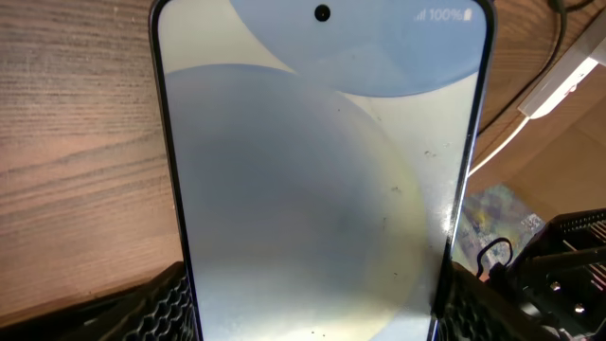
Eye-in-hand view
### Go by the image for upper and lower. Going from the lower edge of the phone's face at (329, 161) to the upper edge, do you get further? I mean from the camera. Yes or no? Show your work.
Normal (right, down, forward): (-0.02, 0.36, -0.93)
Result: No.

